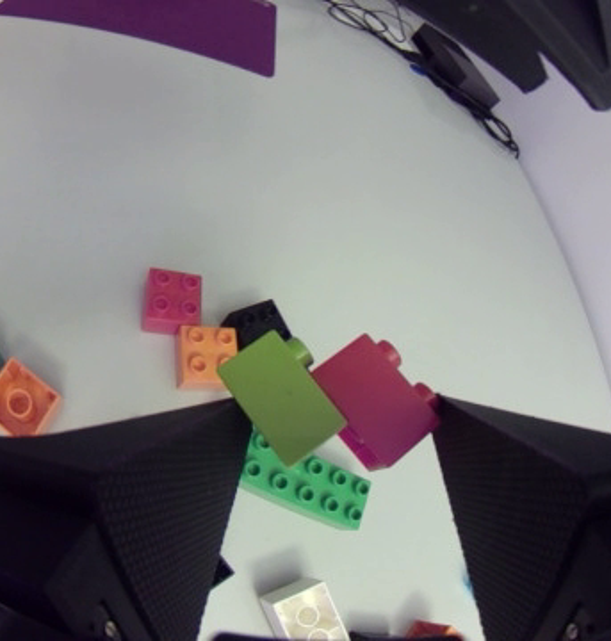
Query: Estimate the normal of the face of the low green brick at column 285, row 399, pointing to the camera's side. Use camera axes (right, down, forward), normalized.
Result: x=-0.03, y=-0.26, z=-0.96
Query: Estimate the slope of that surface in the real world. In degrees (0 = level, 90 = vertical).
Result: 32 degrees
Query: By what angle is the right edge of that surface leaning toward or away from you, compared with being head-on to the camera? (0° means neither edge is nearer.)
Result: Toward by 5 degrees
